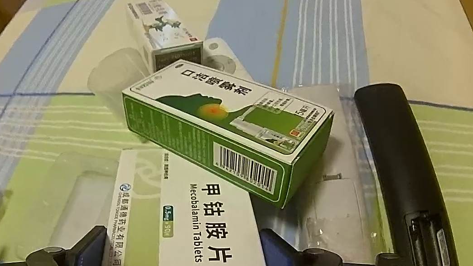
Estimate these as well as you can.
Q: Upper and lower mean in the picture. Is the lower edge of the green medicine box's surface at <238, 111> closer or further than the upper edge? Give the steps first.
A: Normal (right, down, forward): [-0.01, -0.76, -0.65]
Result: Closer.
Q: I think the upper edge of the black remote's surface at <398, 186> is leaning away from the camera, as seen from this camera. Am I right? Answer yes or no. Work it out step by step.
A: Normal (right, down, forward): [-0.24, -0.55, -0.80]
Result: Yes.
